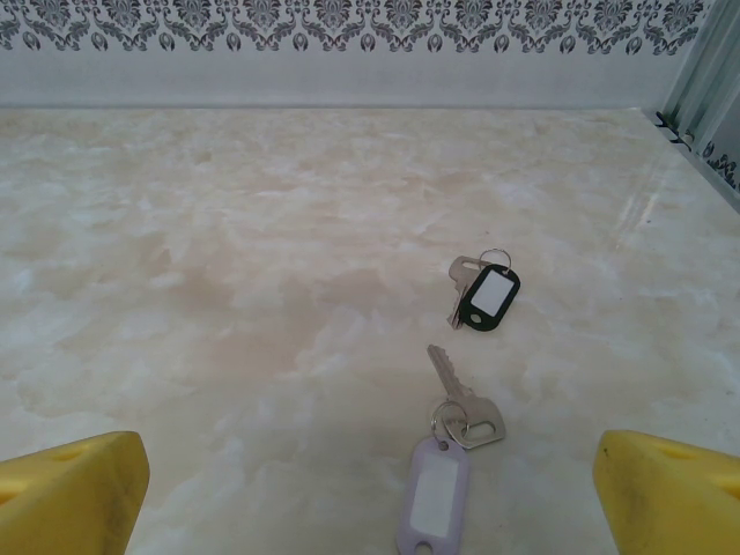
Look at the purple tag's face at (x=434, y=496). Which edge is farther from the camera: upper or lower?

the upper edge

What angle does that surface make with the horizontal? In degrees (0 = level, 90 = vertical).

0 deg

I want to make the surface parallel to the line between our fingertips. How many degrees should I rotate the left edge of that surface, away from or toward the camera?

turn it 1 deg away from the camera

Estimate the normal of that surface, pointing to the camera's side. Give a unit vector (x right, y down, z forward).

(0.01, -0.71, -0.70)

